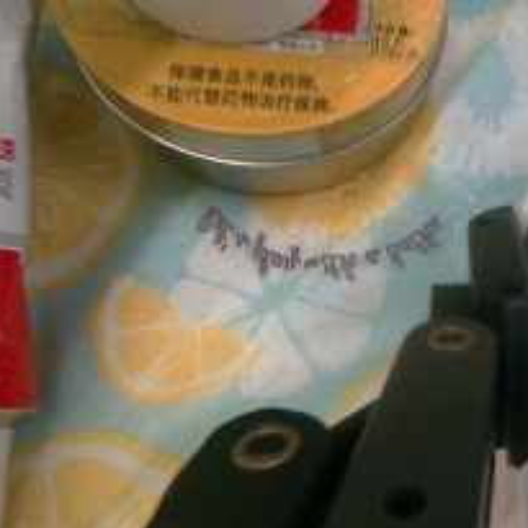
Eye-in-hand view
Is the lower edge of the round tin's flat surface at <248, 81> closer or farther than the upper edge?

closer

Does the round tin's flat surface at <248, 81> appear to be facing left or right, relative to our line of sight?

left

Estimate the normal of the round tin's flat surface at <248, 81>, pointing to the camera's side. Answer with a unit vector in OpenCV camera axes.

x=-0.19, y=-0.32, z=-0.93

